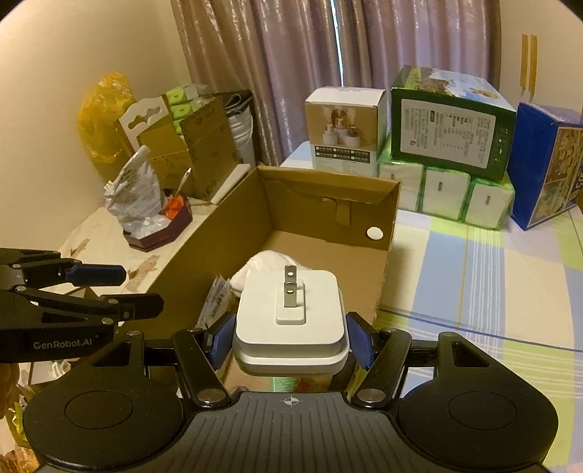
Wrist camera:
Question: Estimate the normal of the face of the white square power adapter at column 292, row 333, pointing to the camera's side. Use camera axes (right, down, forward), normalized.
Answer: (-0.02, -0.83, -0.56)

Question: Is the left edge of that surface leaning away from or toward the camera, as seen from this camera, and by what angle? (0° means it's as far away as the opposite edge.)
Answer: 2° away from the camera.

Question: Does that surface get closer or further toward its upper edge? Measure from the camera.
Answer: Further.

